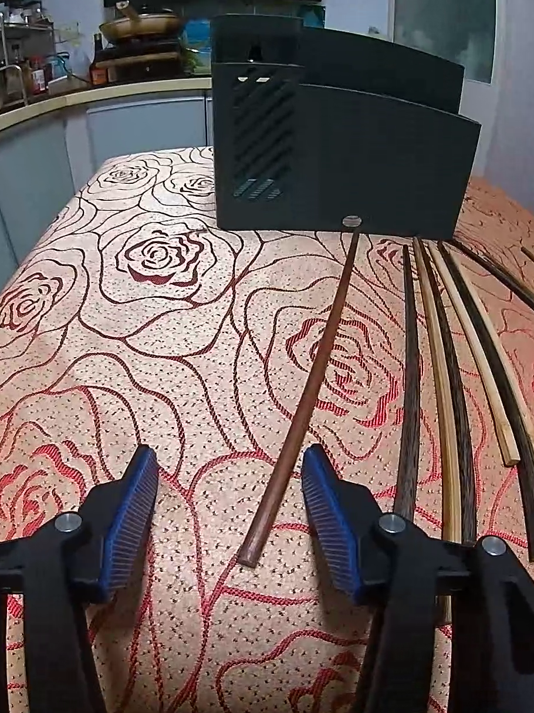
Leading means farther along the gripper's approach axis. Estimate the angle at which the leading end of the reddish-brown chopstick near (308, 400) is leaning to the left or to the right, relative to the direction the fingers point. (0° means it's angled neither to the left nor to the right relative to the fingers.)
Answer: 27 degrees right.
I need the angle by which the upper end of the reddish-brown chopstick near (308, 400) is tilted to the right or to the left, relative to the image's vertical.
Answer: 19 degrees right.
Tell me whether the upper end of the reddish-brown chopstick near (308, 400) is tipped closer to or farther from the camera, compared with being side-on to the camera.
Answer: Farther.
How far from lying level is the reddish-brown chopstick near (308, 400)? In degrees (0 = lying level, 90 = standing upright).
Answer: 0 degrees.
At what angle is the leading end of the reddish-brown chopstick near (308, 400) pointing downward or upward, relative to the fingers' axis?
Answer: 32 degrees up.
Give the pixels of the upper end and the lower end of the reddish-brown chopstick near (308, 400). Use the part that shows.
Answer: (358, 230) and (244, 566)
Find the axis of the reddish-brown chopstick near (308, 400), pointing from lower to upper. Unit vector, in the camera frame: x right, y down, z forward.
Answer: (0.32, -0.65, 0.69)
